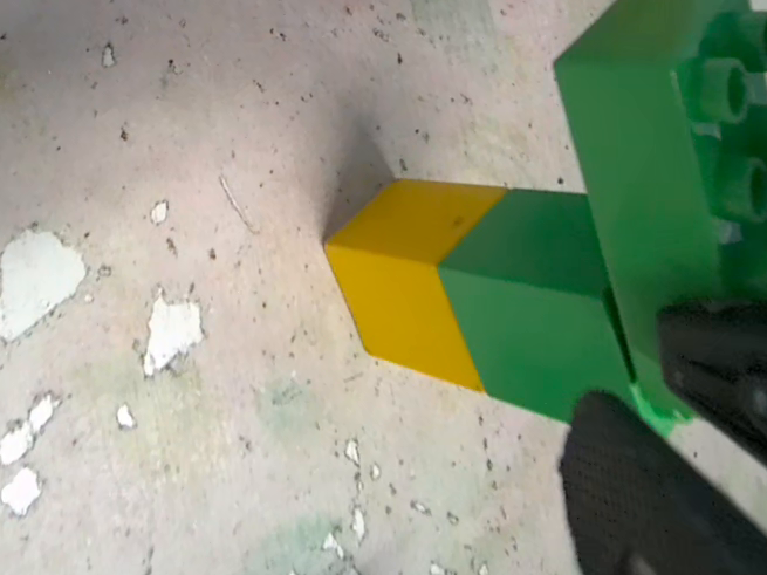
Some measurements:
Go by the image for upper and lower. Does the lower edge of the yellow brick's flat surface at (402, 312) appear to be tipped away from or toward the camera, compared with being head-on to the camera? away from the camera
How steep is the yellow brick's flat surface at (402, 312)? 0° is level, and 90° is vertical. 90 degrees
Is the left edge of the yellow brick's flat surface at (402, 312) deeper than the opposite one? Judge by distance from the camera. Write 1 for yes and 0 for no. 1
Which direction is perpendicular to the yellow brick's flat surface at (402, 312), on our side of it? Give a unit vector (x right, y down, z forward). [-0.64, 0.56, -0.52]
